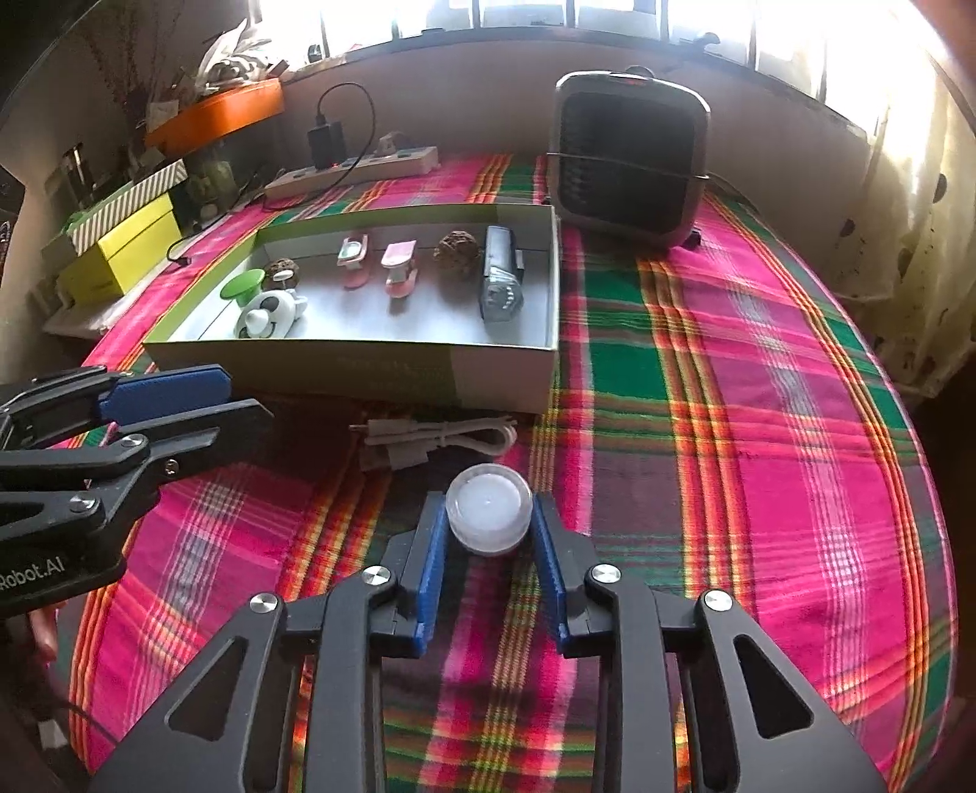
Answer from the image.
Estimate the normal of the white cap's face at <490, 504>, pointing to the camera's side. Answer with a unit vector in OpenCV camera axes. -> x=-0.08, y=-0.62, z=-0.78
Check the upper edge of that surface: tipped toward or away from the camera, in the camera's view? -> Away.
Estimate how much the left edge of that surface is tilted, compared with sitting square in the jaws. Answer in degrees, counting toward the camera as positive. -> -5
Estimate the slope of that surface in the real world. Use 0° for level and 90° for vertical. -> 3 degrees.
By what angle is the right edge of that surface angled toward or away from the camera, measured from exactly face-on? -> 5 degrees toward.
